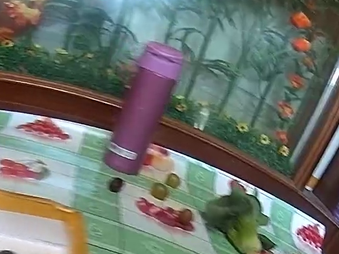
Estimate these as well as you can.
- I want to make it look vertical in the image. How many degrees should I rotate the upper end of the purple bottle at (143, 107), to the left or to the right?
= Turn it to the left by 20 degrees
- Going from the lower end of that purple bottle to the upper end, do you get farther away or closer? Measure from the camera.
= Closer
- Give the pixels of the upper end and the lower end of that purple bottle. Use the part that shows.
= (165, 45) and (119, 171)
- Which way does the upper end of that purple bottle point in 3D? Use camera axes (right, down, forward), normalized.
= [0.39, -0.91, -0.17]
